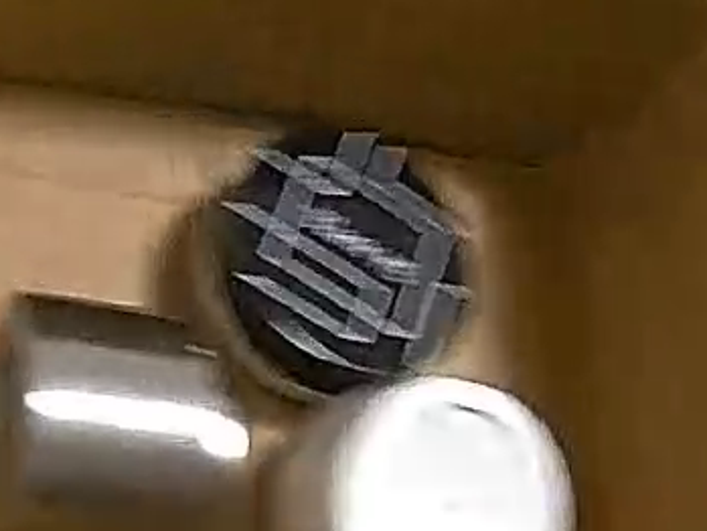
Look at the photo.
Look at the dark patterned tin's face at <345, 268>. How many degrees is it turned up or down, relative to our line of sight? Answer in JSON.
{"direction": "up", "degrees": 24}
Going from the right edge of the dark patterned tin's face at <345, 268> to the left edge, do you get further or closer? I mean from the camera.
closer
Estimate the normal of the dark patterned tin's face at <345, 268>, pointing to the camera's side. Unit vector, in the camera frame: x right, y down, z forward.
[0.45, -0.36, -0.82]
